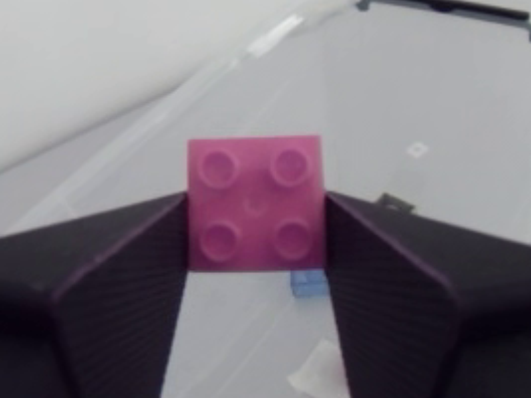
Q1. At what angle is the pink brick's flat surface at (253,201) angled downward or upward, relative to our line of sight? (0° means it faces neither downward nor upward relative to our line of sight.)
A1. 2° downward

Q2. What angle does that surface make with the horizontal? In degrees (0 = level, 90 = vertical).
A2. 43°

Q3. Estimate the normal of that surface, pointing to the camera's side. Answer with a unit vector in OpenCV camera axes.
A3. x=0.01, y=0.03, z=-1.00

